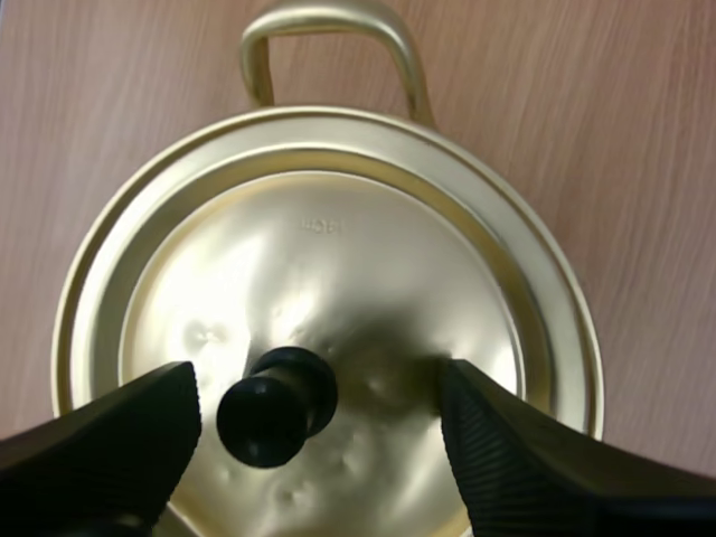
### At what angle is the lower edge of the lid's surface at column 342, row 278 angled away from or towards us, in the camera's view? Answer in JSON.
{"direction": "away", "degrees": 1}

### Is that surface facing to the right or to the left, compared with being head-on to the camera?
Left.

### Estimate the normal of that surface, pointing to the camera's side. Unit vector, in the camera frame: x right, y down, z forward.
[-0.19, 0.00, -0.98]

